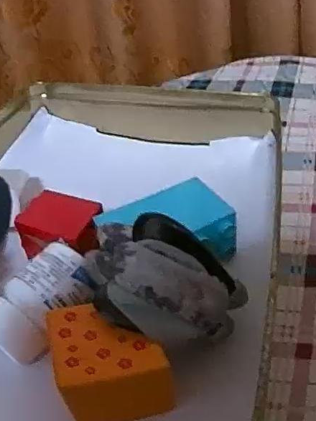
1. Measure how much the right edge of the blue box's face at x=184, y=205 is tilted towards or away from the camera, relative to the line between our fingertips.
5 deg towards
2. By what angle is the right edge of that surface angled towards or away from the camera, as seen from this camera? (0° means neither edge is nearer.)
7 deg towards
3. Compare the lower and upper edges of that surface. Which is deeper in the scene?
upper
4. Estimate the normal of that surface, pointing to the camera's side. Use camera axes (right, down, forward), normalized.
[-0.11, -0.75, -0.66]
